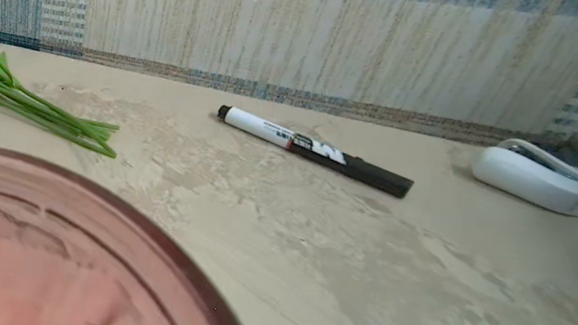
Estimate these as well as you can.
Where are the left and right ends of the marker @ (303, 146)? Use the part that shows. (218, 110) and (408, 191)
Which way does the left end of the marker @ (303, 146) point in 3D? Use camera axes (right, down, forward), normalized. x=-0.88, y=-0.46, z=0.16
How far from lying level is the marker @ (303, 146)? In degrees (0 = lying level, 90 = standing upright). 1 degree
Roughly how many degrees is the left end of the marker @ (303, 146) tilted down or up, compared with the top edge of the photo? 23 degrees up
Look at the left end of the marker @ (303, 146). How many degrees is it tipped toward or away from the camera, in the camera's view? 9 degrees away
